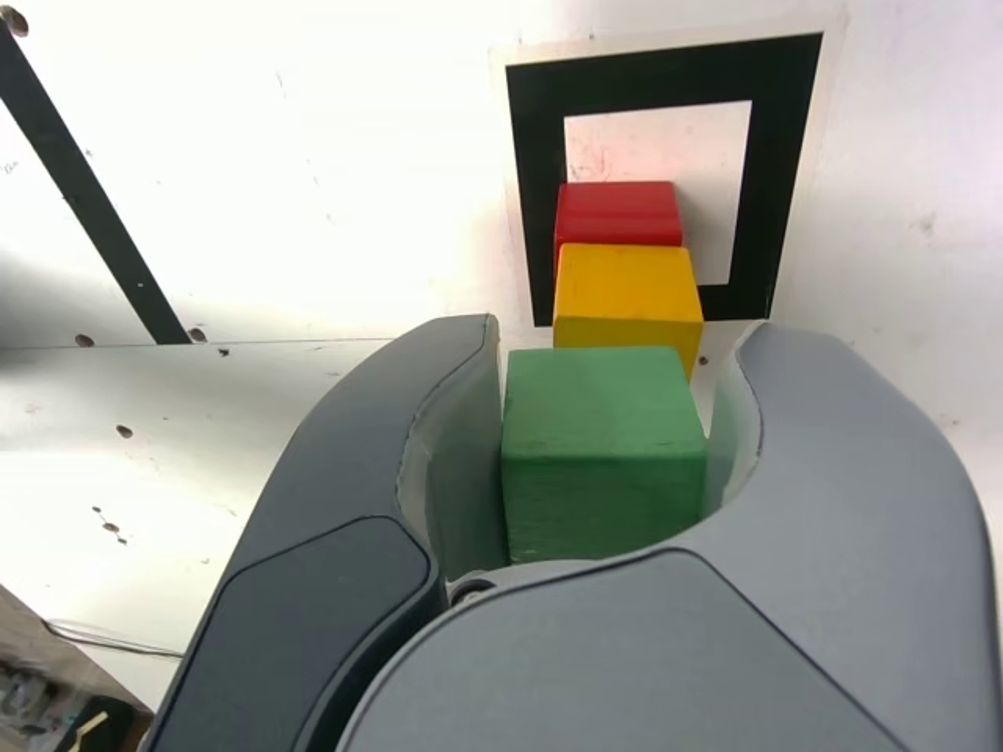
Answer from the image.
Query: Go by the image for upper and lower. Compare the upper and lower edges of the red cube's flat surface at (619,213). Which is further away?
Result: The upper edge
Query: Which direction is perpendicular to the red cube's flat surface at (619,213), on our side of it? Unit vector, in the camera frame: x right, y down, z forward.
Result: (-0.07, -0.75, -0.66)
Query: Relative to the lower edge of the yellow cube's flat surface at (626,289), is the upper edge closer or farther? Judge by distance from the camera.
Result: Farther
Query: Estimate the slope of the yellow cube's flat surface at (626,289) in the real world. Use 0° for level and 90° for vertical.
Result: 89°
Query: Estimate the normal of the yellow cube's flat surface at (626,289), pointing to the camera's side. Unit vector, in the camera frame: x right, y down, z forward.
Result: (-0.04, -0.75, -0.66)
